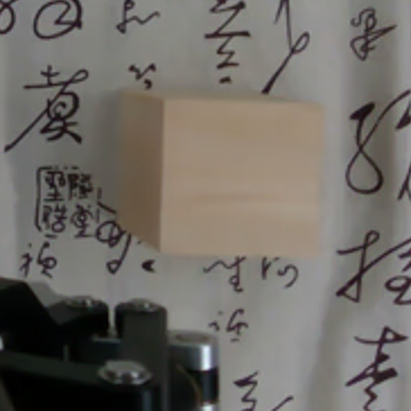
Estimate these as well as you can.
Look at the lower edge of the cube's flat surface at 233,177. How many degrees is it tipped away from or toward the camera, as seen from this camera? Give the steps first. Normal (right, down, forward): x=0.37, y=0.15, z=-0.92
Result: 8 degrees away
